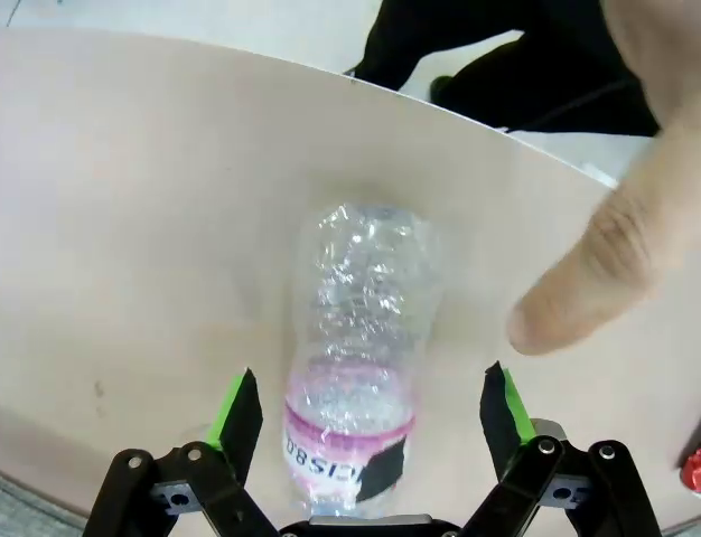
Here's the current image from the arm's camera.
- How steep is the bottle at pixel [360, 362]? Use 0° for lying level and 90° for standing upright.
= 13 degrees
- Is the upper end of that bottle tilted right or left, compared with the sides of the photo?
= right
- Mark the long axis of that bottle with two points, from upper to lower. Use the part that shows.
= [385, 206] and [332, 518]
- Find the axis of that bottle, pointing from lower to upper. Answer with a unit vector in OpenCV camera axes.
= [0.16, -0.99, 0.01]
